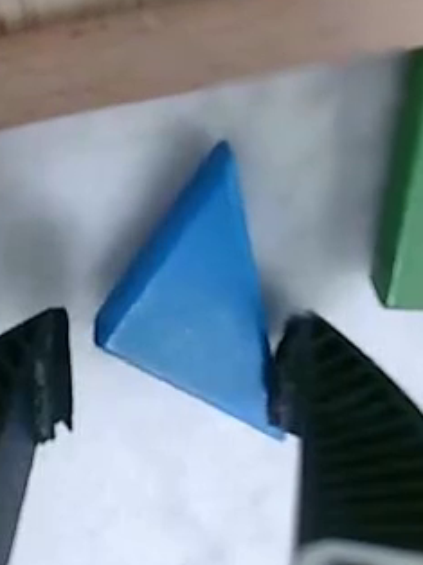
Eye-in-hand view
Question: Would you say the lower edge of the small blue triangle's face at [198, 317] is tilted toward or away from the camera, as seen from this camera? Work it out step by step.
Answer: Normal (right, down, forward): [0.20, 0.39, -0.90]
Result: away from the camera

